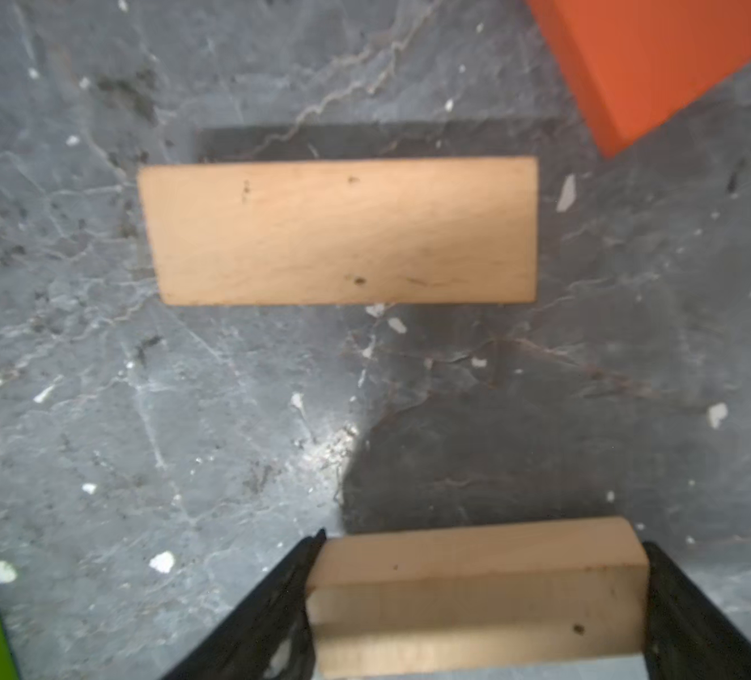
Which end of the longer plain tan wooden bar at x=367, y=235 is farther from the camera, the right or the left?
left
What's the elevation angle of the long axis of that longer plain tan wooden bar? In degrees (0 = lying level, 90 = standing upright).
0°
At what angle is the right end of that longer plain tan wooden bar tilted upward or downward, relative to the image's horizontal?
2° up
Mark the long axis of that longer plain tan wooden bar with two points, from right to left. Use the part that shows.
x=537, y=230 and x=148, y=242
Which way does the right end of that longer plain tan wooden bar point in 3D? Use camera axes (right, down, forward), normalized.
[0.95, -0.02, -0.31]
